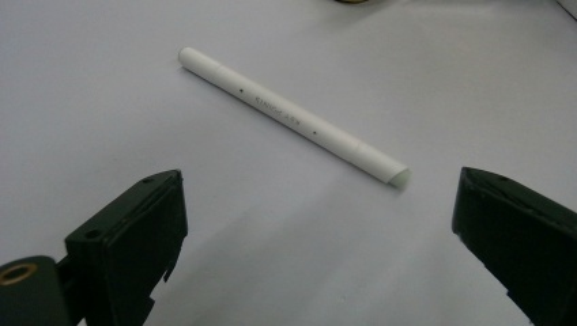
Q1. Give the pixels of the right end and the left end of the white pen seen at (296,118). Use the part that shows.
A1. (407,182) and (179,52)

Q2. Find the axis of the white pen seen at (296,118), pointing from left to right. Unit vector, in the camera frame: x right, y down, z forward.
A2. (0.83, 0.51, -0.22)

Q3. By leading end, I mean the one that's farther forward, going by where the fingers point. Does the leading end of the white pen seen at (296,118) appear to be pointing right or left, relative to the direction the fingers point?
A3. left

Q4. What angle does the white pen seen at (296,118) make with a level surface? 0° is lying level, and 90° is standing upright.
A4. 0 degrees

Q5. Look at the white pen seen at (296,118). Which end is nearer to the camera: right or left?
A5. the right end

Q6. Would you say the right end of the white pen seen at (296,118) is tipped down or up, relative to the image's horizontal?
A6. down

